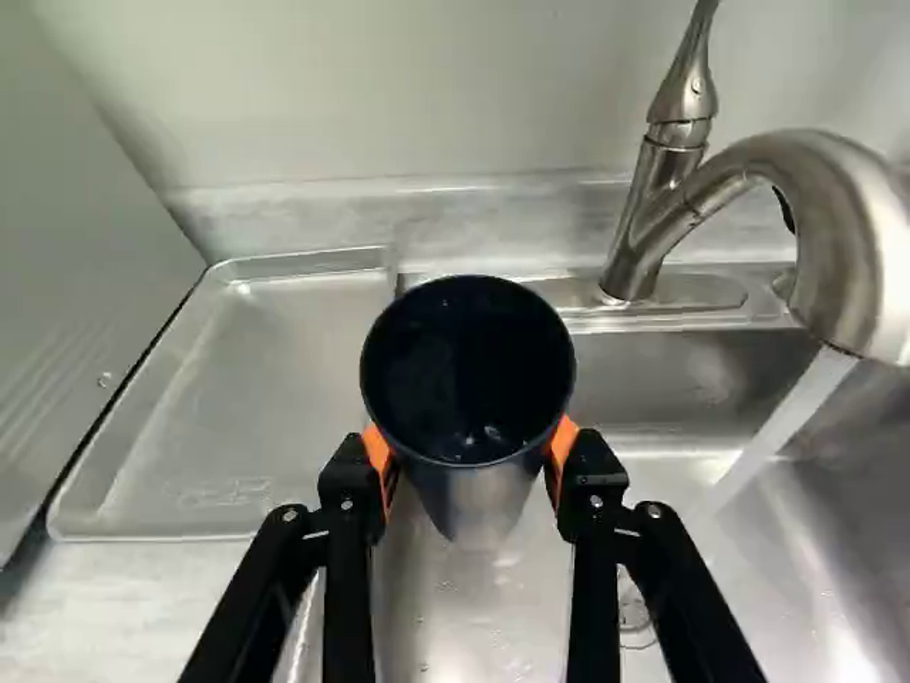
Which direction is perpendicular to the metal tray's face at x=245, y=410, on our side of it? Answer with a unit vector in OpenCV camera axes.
x=-0.10, y=-0.67, z=-0.73
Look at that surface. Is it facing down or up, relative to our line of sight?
up
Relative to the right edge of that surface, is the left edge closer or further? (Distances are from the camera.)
further
